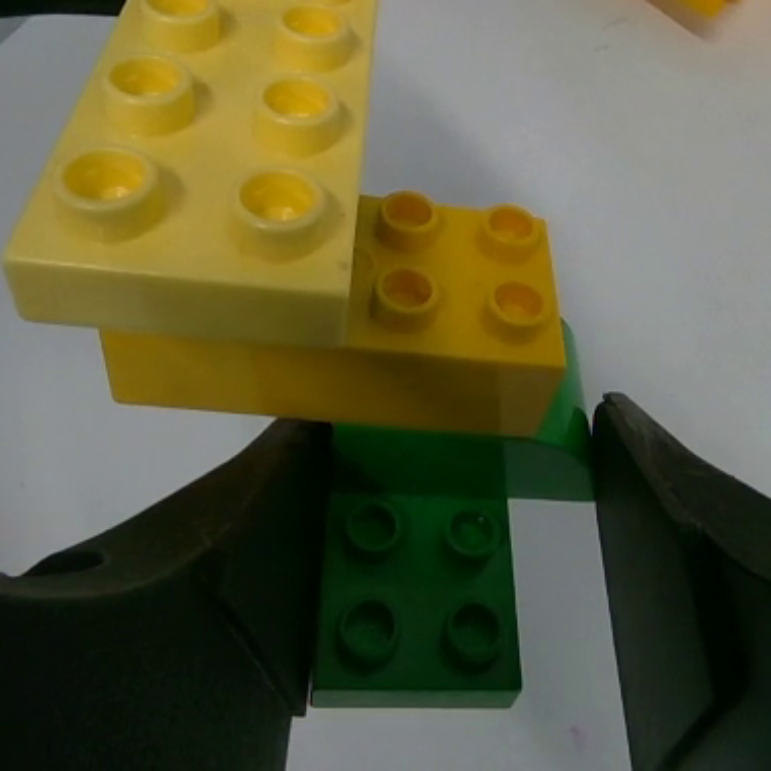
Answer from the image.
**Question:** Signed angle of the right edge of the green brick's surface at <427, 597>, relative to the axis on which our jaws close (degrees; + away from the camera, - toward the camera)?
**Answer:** 9

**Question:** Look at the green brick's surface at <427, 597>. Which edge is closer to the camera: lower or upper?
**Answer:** Lower.

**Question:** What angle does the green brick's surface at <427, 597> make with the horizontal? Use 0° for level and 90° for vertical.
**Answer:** 32°.

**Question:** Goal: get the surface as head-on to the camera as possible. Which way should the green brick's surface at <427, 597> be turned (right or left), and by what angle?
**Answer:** Turn it left by 6°.

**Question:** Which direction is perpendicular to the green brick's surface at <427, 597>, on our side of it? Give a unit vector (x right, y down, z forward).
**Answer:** (0.06, -0.50, -0.86)

